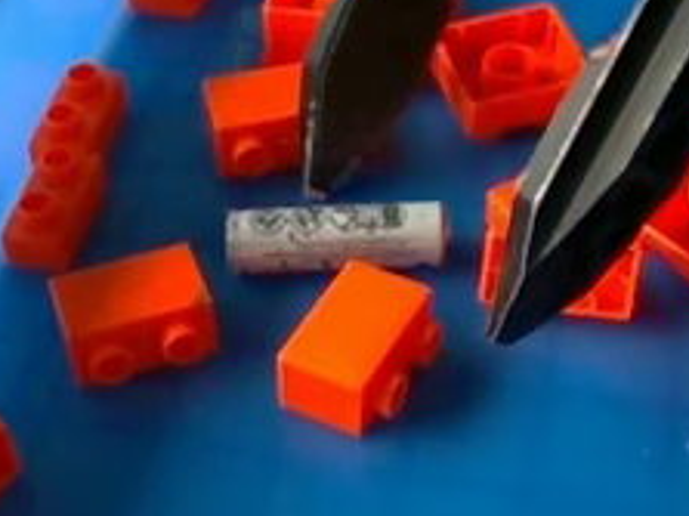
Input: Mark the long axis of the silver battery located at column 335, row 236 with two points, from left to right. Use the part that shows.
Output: column 226, row 244 and column 446, row 228
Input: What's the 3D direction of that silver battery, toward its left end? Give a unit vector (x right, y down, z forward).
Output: (-1.00, 0.06, 0.06)
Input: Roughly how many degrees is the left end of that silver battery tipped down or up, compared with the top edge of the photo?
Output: 4° down
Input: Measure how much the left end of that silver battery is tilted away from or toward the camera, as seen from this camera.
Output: 4° away
